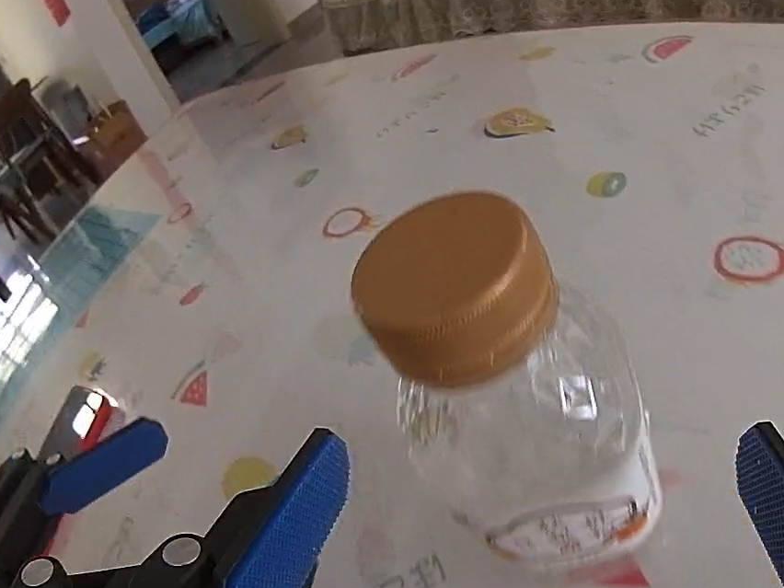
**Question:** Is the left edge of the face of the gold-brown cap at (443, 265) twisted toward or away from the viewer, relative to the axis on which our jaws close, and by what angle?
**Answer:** 17° away.

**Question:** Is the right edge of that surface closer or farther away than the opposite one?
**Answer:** Closer.

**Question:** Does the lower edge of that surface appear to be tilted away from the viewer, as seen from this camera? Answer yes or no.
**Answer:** No.

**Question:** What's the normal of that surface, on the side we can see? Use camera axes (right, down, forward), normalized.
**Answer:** [-0.47, -0.61, -0.64]

